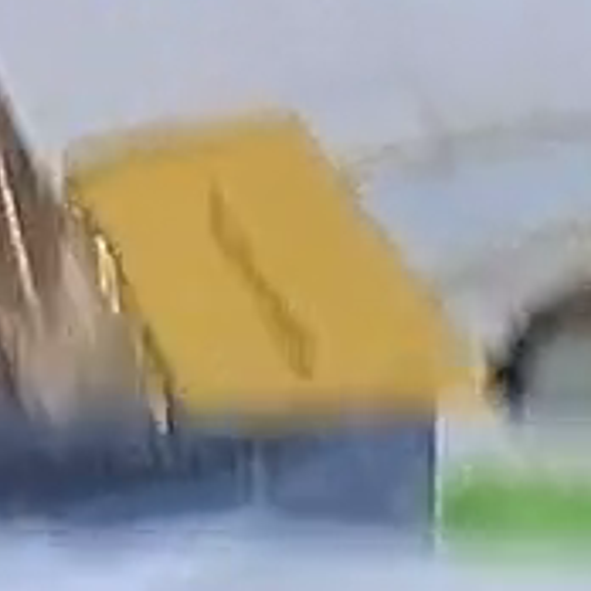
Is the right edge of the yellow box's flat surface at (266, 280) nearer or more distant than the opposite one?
nearer
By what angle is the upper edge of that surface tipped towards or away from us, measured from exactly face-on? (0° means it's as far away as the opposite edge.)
54 degrees away from us
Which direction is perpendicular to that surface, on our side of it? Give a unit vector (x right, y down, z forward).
x=-0.12, y=-0.80, z=-0.59
